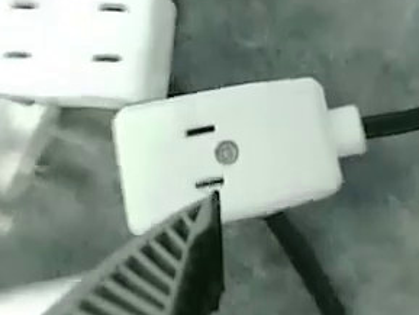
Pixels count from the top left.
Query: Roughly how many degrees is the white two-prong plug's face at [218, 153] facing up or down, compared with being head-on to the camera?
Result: 8° up.
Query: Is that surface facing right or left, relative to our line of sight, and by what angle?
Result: 2° left.
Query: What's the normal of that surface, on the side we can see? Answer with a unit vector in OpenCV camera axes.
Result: x=-0.05, y=-0.13, z=-0.99
